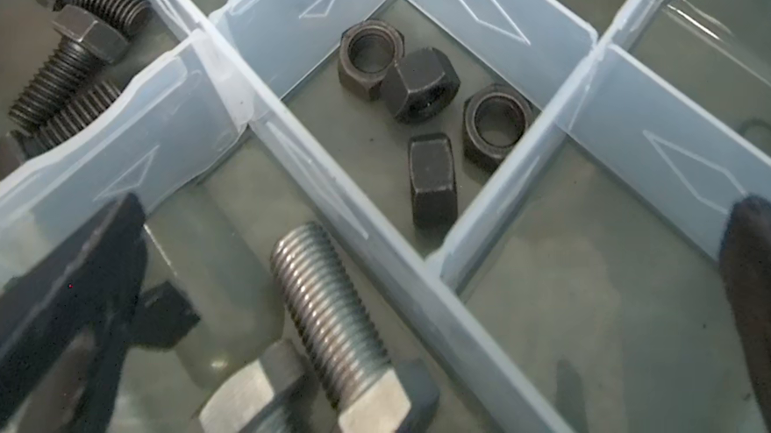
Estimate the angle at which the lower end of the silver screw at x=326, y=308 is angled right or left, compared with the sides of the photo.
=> 23 degrees right.
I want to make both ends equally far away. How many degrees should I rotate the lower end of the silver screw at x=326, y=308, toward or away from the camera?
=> Turn it 20 degrees away from the camera.
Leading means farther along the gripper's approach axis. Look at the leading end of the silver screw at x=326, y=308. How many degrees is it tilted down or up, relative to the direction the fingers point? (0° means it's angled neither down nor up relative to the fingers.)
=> 11 degrees up.
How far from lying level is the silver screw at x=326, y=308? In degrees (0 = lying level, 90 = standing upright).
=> 8 degrees.
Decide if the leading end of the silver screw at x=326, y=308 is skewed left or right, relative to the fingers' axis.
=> Left.
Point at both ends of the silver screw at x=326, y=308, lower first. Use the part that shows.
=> x=364, y=393 and x=293, y=230
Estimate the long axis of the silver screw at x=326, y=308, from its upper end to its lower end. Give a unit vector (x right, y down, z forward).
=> (0.52, 0.76, -0.39)
